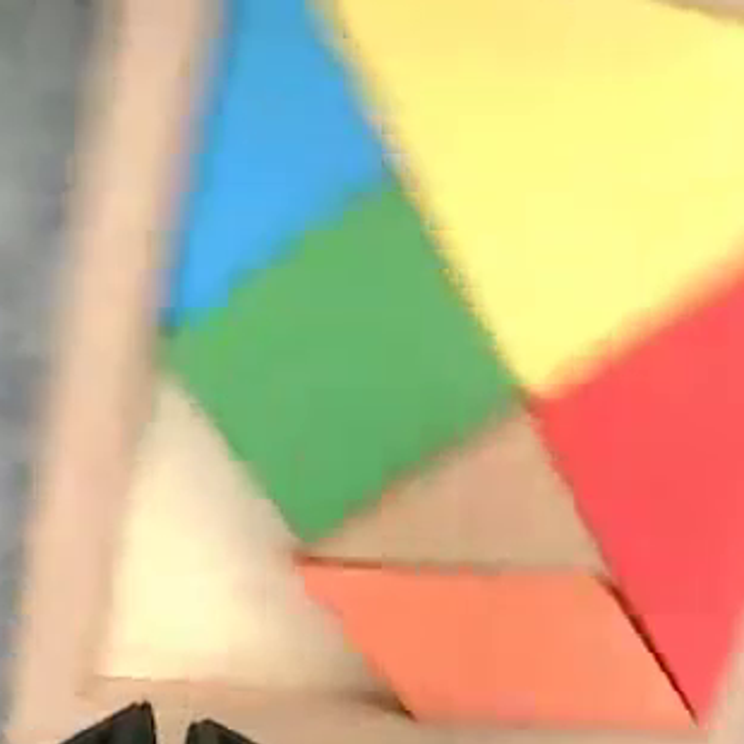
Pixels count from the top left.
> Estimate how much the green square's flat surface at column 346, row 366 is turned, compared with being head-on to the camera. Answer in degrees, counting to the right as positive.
18
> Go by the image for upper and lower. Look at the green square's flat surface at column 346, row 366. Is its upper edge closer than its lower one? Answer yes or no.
Yes.
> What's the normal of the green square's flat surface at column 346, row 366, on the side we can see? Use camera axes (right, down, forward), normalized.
[0.32, 0.23, -0.92]
